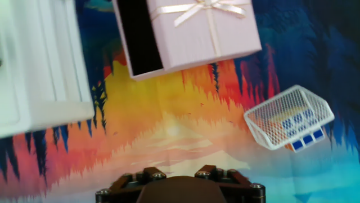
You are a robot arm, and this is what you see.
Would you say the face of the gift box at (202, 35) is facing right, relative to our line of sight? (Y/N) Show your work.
Normal (right, down, forward): (0.31, -0.08, -0.95)
Result: Y

